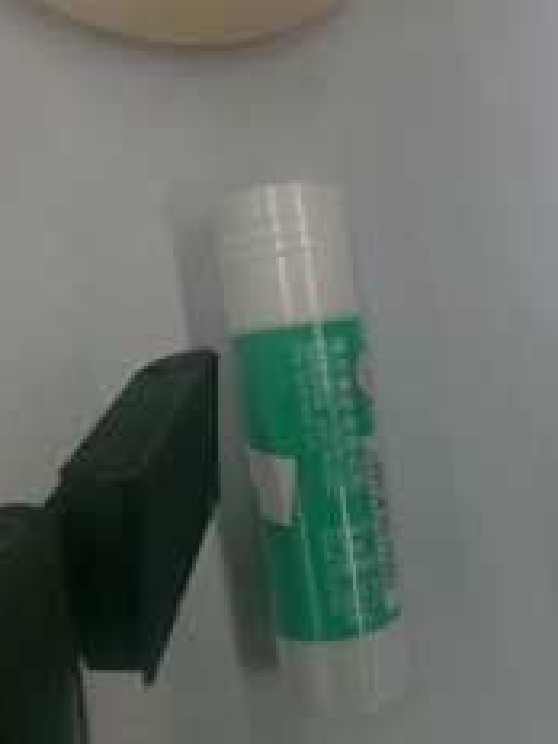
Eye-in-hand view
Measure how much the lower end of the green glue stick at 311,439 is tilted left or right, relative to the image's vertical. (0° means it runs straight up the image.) Right by 9°
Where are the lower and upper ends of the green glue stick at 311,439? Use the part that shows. 354,713 and 272,186
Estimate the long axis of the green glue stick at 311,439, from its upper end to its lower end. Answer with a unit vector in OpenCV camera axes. (0.15, 0.99, 0.01)
